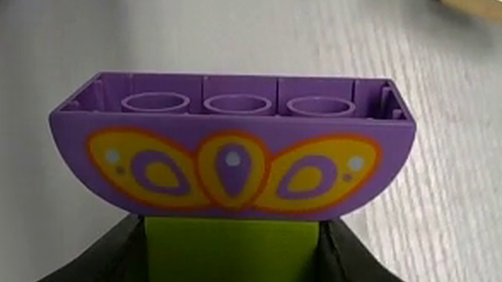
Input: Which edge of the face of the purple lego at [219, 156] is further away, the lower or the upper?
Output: The lower edge.
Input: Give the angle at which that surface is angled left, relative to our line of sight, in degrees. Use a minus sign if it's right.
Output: 7
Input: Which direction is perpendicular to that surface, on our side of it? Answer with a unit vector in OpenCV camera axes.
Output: [-0.07, 0.45, -0.89]
